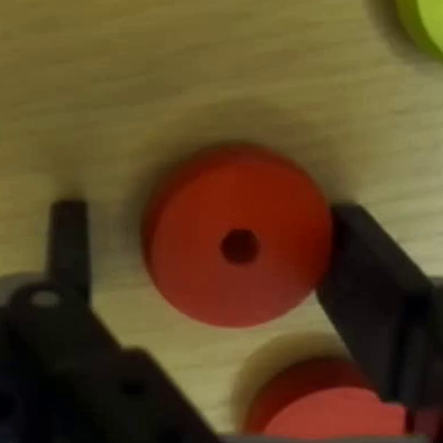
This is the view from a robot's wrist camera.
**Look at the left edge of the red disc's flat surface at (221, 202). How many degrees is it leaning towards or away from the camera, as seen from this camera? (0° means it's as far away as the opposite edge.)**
13° towards.

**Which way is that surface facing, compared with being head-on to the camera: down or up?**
Down.

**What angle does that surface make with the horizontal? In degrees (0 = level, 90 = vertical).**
5°.

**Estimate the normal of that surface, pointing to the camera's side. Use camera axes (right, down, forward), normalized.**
[0.22, 0.35, -0.91]

